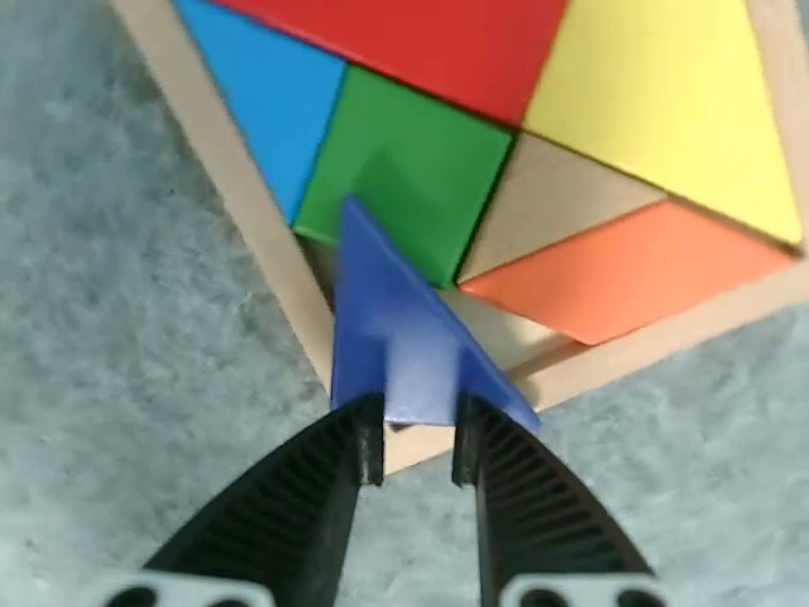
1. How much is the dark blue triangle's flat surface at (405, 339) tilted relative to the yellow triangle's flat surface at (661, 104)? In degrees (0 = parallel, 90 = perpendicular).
8 degrees
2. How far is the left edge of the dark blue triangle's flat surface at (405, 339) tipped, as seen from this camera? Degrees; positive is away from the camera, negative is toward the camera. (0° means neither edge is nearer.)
1
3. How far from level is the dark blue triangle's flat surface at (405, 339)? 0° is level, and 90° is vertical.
6 degrees
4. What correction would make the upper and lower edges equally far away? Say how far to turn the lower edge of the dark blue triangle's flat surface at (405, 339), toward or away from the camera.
turn it toward the camera by 25 degrees
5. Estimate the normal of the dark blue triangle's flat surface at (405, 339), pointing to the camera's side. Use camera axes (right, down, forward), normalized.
(-0.02, 0.37, -0.93)
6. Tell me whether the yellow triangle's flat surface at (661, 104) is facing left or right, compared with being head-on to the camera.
right
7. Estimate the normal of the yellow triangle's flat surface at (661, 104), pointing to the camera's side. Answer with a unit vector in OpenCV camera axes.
(0.08, 0.29, -0.95)
